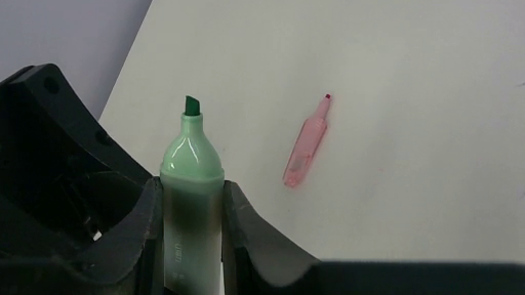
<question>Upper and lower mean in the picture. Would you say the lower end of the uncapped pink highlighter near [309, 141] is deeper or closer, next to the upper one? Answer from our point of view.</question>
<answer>closer</answer>
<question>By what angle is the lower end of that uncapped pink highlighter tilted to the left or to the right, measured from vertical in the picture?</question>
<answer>24 deg to the left</answer>
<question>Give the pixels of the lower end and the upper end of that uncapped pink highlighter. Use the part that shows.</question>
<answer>[288, 186] and [329, 94]</answer>
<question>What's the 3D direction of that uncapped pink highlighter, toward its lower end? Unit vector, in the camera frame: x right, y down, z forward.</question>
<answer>(-0.41, 0.90, -0.14)</answer>
